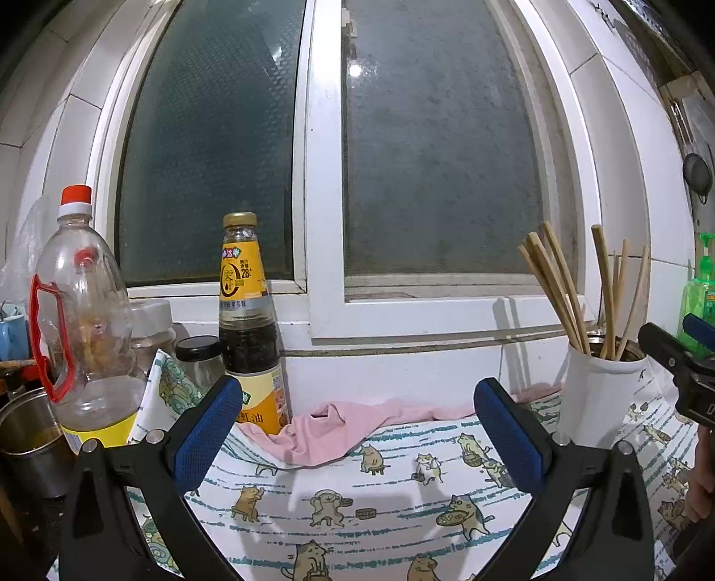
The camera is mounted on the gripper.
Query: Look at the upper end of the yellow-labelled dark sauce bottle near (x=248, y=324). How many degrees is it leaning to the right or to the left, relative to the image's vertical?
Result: 9° to the left
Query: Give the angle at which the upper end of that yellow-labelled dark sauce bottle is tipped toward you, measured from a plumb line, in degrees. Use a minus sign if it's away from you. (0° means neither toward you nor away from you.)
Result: -6
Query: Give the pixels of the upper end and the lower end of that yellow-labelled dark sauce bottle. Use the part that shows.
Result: (x=237, y=212) and (x=272, y=434)
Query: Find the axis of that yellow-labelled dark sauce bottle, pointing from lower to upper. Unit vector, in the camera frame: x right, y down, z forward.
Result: (-0.11, -0.99, -0.06)
